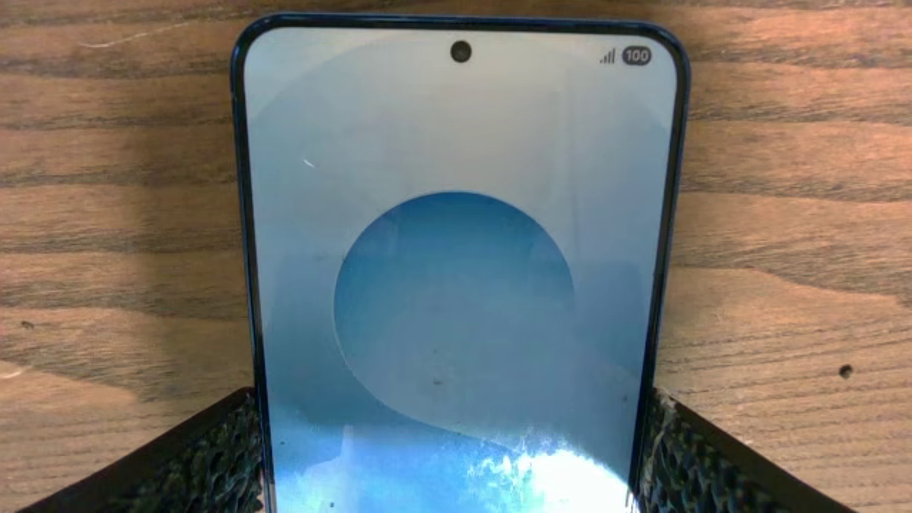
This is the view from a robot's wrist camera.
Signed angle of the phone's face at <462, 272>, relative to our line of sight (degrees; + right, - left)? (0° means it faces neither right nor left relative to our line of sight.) 2
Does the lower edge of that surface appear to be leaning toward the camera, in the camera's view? no
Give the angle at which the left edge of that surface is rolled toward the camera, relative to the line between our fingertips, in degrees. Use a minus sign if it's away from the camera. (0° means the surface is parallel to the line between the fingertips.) 1
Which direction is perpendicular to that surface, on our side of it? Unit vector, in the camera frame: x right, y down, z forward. (0.02, 0.25, -0.97)
